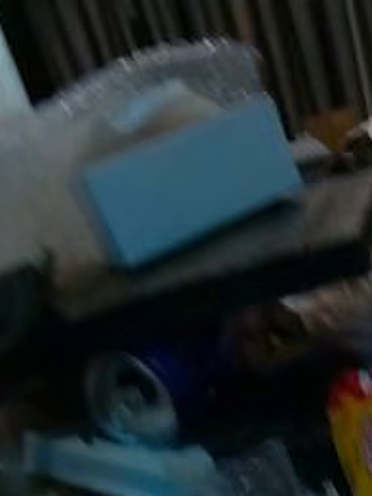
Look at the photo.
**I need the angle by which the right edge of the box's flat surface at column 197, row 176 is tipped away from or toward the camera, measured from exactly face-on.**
away from the camera by 15 deg

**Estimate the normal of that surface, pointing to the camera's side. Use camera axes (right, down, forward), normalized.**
x=0.25, y=-0.01, z=-0.97

